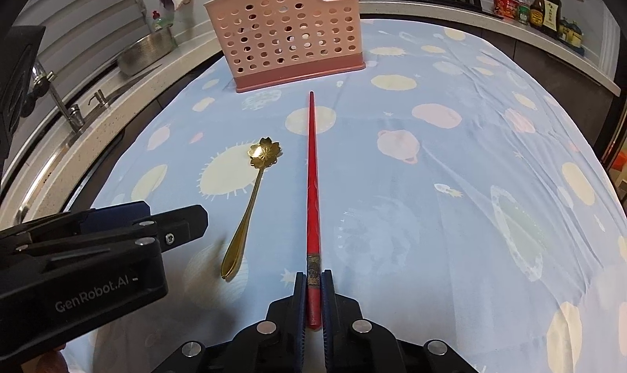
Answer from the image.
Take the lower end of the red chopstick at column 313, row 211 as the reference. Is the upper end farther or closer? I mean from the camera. farther
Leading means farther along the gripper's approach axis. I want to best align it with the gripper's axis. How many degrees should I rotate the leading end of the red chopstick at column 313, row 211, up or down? turn it down by 39 degrees
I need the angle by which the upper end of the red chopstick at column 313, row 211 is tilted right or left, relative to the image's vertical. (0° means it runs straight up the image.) left by 1 degree
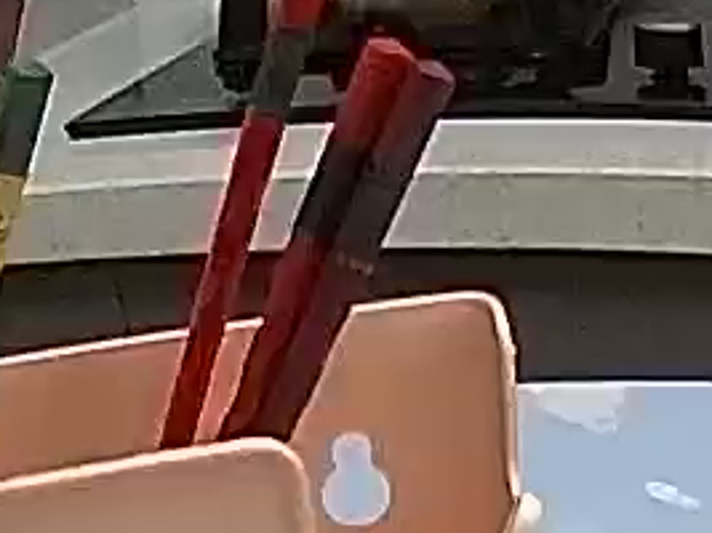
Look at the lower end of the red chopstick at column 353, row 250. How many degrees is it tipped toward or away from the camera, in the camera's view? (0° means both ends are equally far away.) away by 20 degrees
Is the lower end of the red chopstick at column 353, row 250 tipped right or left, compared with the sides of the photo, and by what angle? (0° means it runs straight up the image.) left by 24 degrees
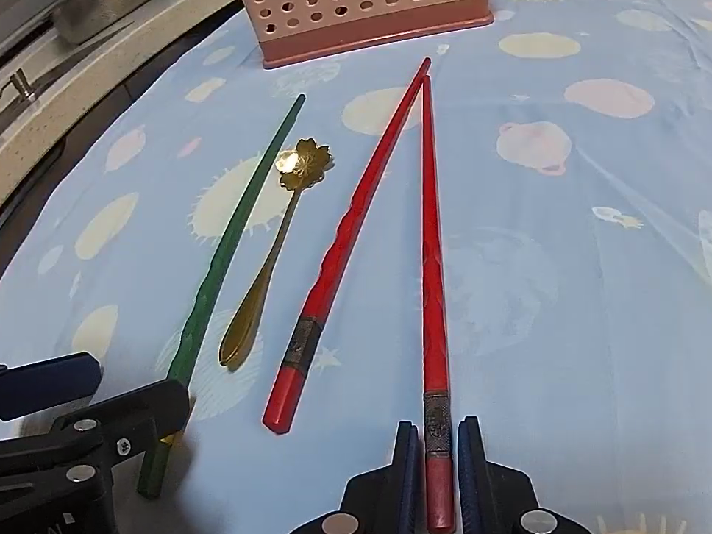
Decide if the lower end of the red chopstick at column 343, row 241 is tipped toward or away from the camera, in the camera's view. toward
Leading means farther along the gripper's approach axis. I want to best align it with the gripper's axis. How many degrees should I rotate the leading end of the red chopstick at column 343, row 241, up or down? turn it down by 43 degrees
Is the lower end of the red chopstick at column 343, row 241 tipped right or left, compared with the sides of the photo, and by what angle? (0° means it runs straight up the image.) left by 23 degrees
